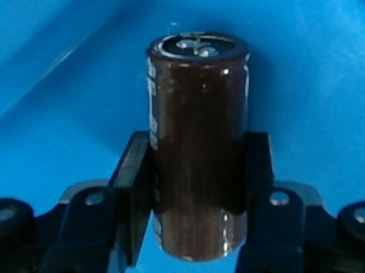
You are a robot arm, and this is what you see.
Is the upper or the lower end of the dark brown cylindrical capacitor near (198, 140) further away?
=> lower
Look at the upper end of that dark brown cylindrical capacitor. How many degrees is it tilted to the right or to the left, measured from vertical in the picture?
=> left by 1 degree
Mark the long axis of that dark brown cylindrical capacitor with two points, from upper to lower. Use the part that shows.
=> (196, 33) and (199, 260)
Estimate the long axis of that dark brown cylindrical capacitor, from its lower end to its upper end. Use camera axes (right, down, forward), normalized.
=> x=-0.03, y=-0.90, z=-0.43
